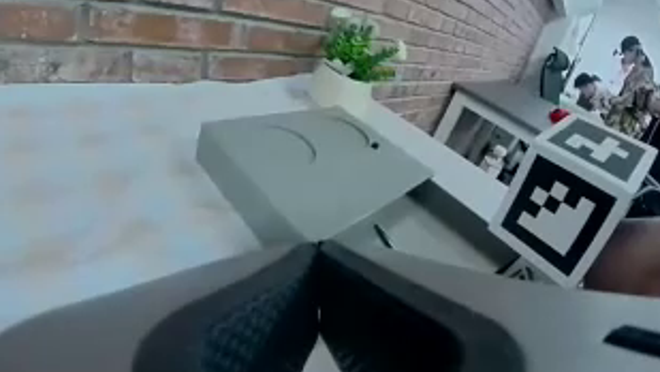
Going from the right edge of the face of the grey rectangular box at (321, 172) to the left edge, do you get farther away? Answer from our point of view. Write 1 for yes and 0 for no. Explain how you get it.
Normal (right, down, forward): x=0.34, y=-0.75, z=-0.57
Result: 0

